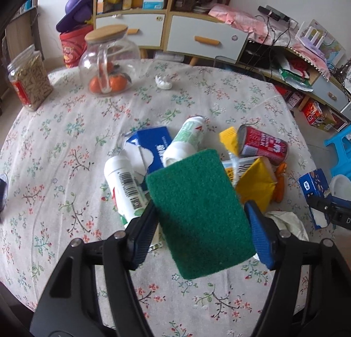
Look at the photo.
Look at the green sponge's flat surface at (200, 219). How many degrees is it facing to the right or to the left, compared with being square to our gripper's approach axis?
5° left.

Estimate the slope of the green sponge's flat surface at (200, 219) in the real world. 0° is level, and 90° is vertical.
20°.

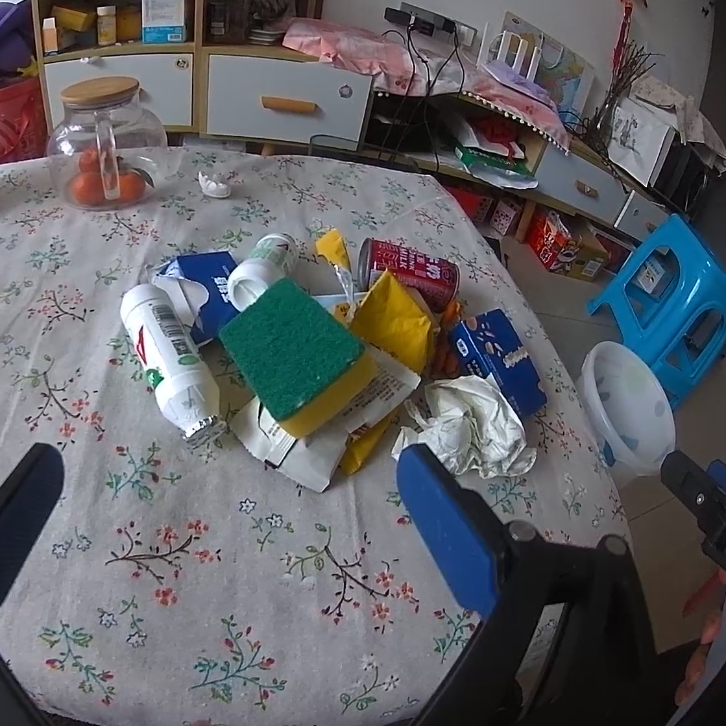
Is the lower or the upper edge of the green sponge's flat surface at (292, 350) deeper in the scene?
Upper.

